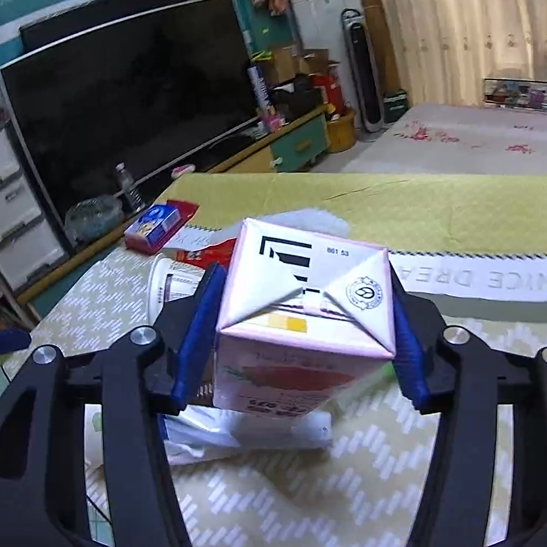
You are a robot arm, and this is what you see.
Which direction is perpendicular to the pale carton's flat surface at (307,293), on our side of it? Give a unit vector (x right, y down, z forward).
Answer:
(0.13, -0.52, -0.84)
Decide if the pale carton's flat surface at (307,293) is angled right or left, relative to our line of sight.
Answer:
right
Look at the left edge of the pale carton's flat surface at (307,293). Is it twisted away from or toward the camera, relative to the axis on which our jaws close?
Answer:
toward the camera
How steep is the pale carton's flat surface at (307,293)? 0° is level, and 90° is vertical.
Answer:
29 deg
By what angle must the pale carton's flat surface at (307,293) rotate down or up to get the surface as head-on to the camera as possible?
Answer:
turn it down by 29 deg
